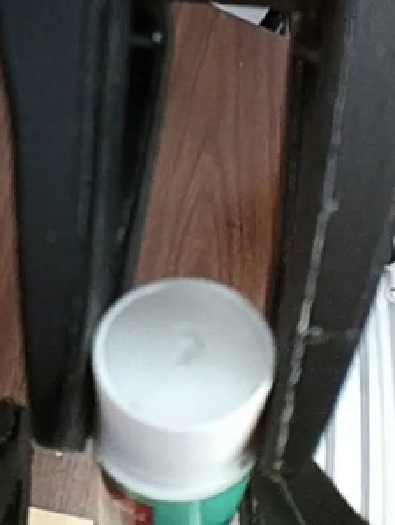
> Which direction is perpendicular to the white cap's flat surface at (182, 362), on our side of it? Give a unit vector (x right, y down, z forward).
[0.09, -0.47, -0.88]
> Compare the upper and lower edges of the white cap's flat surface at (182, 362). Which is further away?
The upper edge
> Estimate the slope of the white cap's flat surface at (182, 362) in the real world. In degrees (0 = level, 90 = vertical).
21 degrees
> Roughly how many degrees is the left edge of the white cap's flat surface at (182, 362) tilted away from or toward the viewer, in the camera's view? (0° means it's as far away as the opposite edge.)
4 degrees toward the viewer
